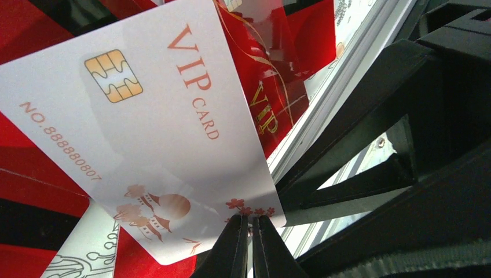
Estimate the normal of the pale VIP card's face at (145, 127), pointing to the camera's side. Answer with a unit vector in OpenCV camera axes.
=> x=0.24, y=0.53, z=-0.82
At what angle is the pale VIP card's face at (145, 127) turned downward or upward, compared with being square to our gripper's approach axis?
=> down by 8°
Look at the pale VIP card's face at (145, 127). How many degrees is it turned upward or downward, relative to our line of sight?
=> down by 29°
